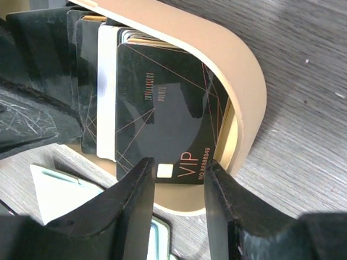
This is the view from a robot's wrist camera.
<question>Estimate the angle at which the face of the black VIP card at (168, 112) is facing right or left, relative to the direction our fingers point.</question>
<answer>7° left</answer>
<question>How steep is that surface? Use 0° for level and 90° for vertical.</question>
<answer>25°</answer>
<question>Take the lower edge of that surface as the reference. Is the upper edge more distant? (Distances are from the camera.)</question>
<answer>No</answer>
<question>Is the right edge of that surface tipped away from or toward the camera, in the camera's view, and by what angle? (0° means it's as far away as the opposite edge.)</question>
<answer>10° toward</answer>
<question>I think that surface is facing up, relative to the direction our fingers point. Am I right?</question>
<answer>Yes</answer>
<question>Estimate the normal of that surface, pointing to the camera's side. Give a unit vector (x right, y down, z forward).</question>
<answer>(-0.14, 0.53, -0.83)</answer>
